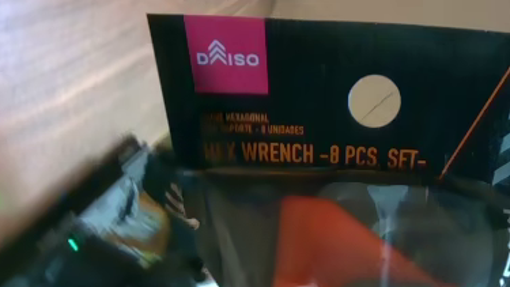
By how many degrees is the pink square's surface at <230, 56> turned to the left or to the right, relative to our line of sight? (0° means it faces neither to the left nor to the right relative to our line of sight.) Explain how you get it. Normal (right, down, forward): [-0.15, 0.25, -0.96]
Result: 11° left
